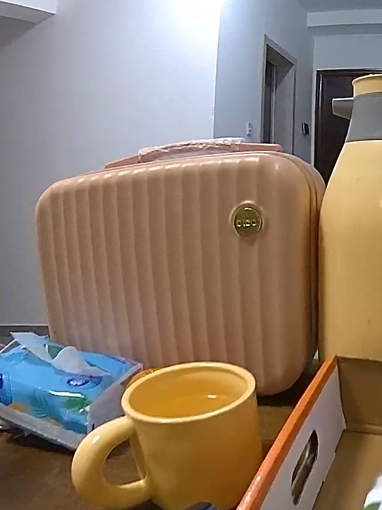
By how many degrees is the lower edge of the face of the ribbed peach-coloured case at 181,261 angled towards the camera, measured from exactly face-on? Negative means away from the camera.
-11
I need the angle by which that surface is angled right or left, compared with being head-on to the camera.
26° left
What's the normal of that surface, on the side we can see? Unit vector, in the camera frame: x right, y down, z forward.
[-0.42, 0.15, -0.90]
